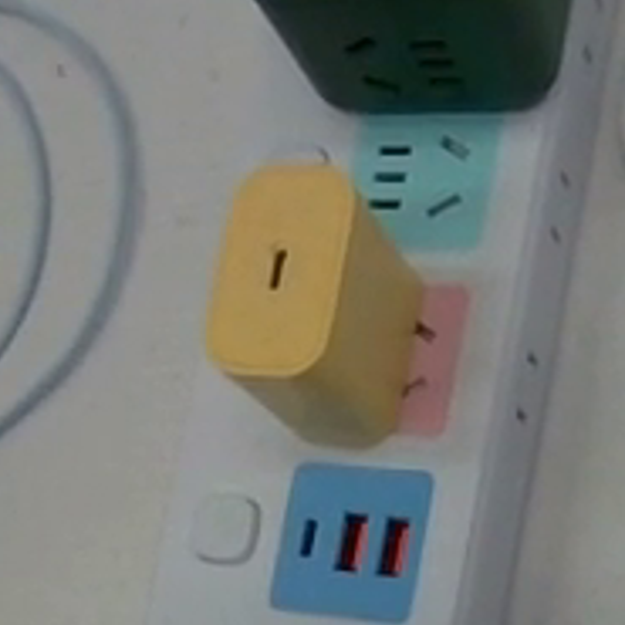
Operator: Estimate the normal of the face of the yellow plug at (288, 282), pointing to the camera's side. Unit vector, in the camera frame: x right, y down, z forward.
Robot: [-0.40, -0.41, -0.82]
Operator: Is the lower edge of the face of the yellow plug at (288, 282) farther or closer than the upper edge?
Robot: closer
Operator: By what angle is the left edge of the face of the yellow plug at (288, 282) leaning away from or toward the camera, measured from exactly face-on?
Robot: away from the camera by 27 degrees
